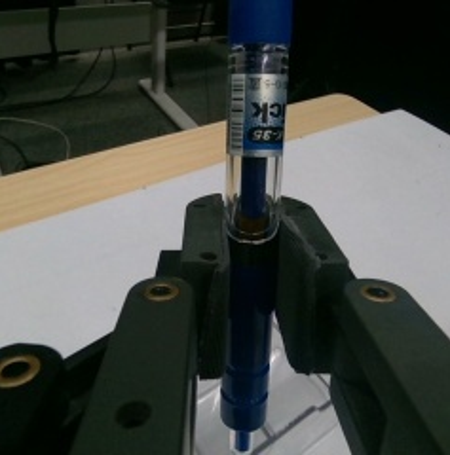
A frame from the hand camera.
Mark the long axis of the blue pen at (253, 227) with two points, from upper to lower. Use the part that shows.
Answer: (262, 0) and (243, 452)
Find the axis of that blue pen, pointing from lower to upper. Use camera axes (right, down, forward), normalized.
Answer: (0.02, -0.97, -0.25)
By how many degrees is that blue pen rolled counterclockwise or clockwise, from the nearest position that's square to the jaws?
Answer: 1 degree CW
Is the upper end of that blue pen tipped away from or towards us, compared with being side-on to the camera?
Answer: towards
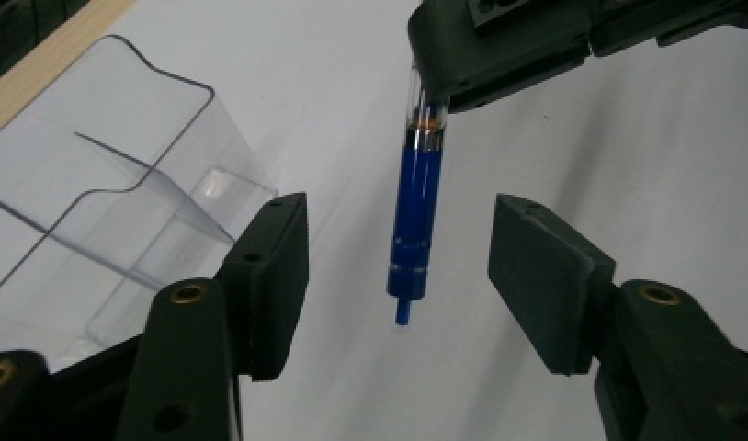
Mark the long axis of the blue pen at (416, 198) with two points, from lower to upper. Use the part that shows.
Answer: (402, 324) and (431, 68)
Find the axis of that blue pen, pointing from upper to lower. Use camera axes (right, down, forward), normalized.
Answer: (-0.10, 0.99, 0.12)
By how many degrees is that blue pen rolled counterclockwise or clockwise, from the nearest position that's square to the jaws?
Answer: 6 degrees CW
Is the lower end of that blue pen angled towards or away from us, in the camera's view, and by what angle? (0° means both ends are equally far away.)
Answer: 4 degrees away
